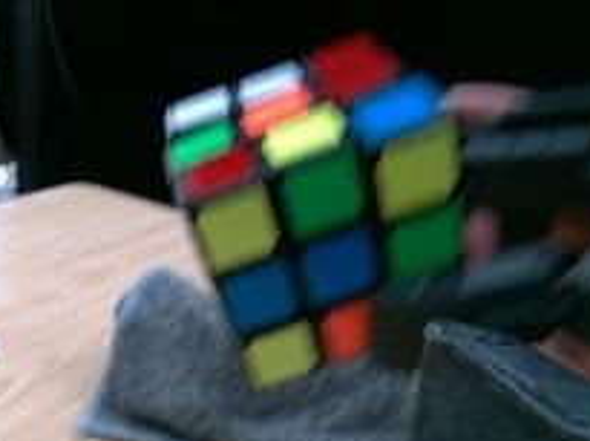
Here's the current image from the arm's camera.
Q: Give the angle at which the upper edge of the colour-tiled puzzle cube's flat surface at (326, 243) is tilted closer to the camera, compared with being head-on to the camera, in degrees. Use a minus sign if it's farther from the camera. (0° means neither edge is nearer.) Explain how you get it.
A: Normal (right, down, forward): x=0.20, y=0.38, z=-0.90
Result: 25
